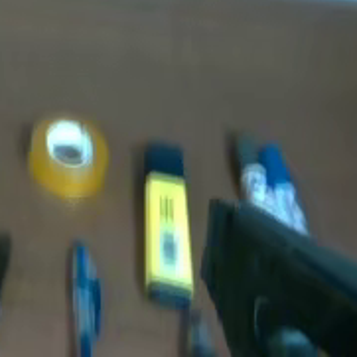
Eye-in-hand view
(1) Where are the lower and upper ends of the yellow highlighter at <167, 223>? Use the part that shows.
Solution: <171, 306> and <163, 145>
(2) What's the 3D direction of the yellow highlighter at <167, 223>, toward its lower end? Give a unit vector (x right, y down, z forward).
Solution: [0.02, 0.76, -0.65]
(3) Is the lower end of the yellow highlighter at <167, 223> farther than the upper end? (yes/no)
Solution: No
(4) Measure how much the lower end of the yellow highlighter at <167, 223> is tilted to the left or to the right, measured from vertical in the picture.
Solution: 3° right
